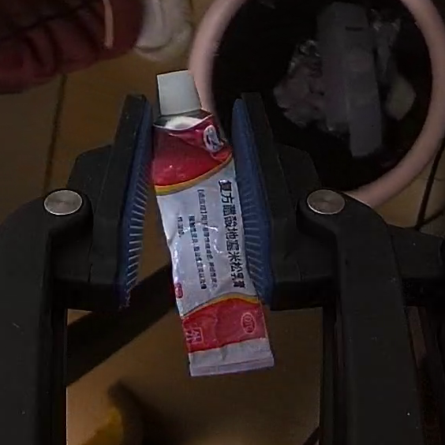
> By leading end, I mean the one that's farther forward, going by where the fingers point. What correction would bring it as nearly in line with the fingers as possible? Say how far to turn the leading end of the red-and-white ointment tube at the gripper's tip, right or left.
Turn it right by 11 degrees.
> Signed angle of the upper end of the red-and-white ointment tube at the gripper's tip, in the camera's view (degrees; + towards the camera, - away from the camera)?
-12
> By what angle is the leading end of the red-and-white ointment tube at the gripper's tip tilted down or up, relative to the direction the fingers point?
Up by 35 degrees.
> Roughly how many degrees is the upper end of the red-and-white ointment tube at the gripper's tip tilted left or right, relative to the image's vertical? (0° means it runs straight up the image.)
Left by 11 degrees.
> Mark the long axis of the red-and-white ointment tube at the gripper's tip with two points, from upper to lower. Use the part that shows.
(176, 71) and (234, 373)
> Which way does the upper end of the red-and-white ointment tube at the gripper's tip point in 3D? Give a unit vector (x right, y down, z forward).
[-0.19, -0.96, 0.18]
